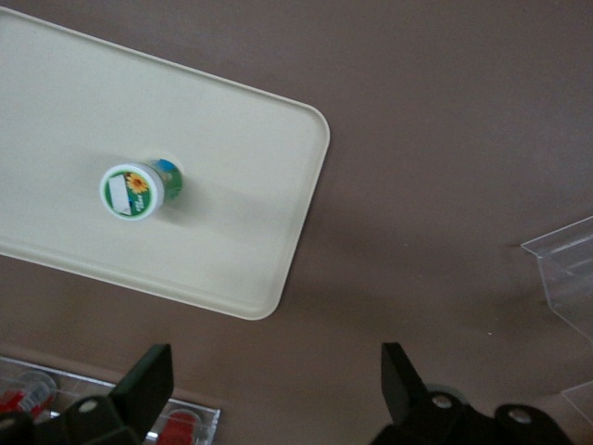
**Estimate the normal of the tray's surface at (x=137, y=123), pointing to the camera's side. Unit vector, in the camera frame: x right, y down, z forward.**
x=0.00, y=0.26, z=-0.97

